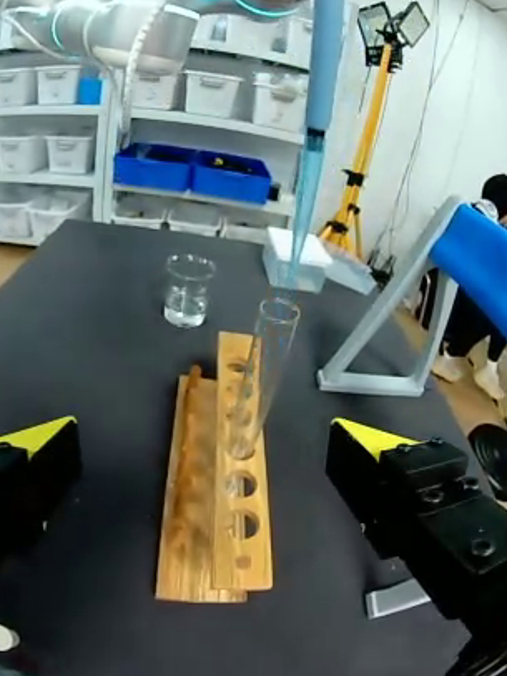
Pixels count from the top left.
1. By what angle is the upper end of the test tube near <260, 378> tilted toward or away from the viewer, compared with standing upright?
0°
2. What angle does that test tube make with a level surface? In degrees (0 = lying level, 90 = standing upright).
88°
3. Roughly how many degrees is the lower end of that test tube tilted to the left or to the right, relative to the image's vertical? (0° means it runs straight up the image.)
to the left by 17°
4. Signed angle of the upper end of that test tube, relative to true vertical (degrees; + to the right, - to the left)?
-2
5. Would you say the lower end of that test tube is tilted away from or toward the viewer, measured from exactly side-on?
away from the viewer
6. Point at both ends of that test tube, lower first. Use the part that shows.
<235, 458> and <283, 298>
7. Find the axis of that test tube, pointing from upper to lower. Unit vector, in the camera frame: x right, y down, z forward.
(-0.19, 0.78, 0.60)
